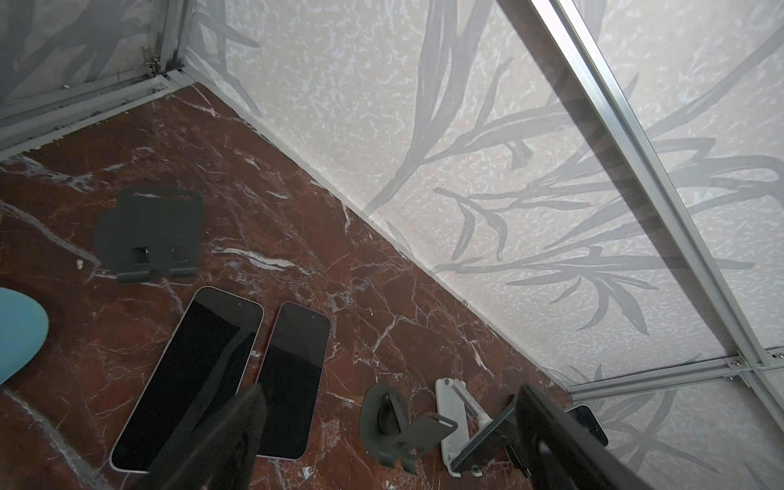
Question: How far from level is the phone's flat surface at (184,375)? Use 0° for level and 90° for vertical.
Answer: 1 degree.

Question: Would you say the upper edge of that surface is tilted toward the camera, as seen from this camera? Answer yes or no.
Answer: No.

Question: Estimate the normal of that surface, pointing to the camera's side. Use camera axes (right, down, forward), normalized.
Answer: x=0.64, y=-0.46, z=-0.61

